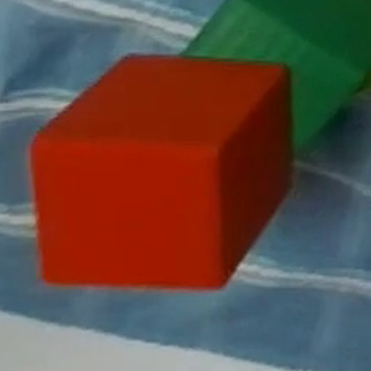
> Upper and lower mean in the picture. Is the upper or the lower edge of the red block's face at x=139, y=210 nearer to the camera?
upper
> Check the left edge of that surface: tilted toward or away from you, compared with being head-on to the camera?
away
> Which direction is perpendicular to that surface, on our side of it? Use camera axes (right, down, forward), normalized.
x=-0.33, y=0.54, z=-0.78
